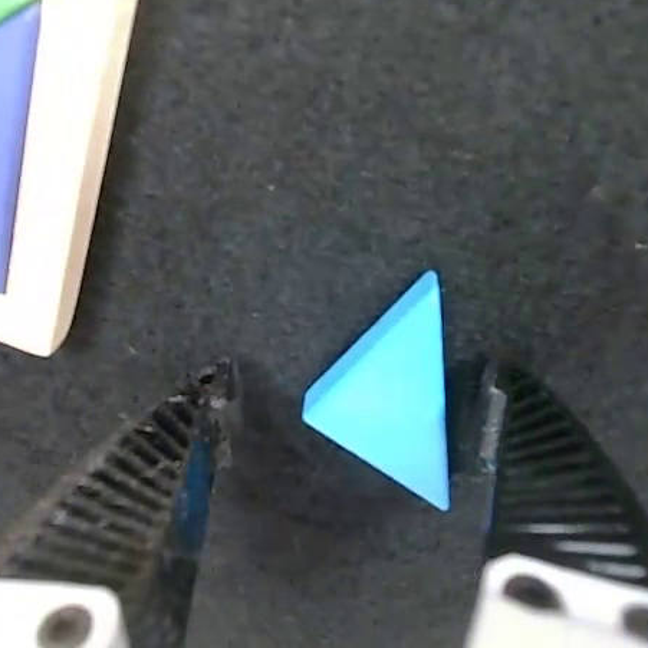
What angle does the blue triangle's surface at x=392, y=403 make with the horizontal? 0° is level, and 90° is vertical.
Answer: 2 deg
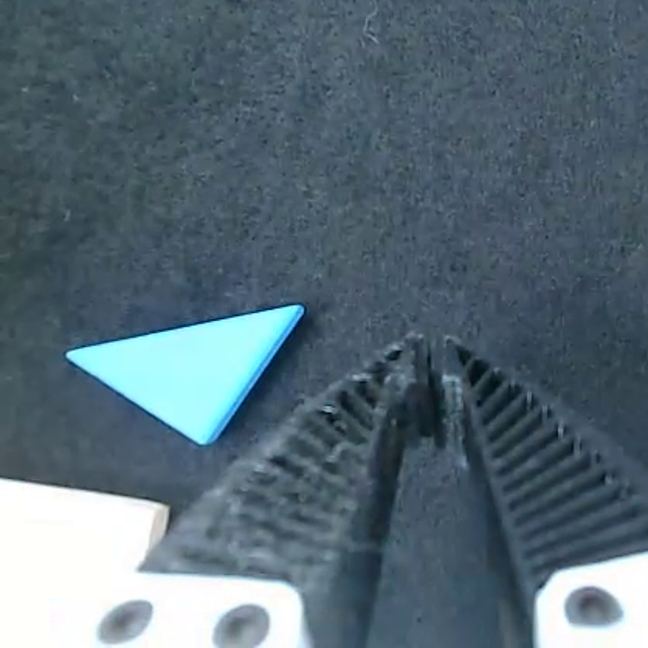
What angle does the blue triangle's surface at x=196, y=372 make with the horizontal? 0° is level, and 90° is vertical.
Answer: 1 deg
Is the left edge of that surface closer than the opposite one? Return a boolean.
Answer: false
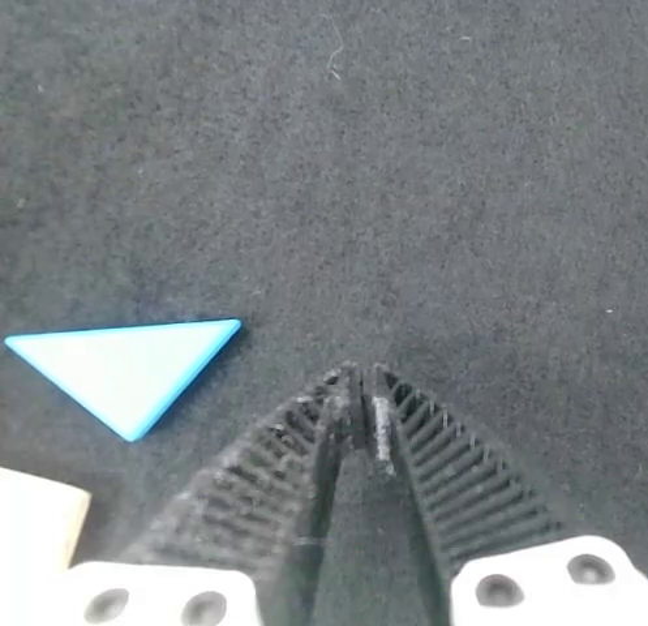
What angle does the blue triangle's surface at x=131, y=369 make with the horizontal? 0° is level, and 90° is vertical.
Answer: 1 deg
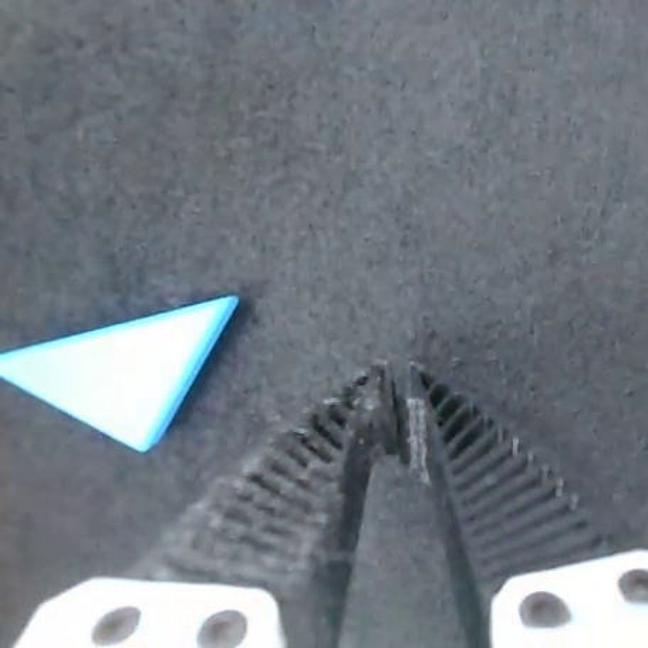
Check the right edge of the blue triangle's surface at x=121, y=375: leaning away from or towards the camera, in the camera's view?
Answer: towards the camera
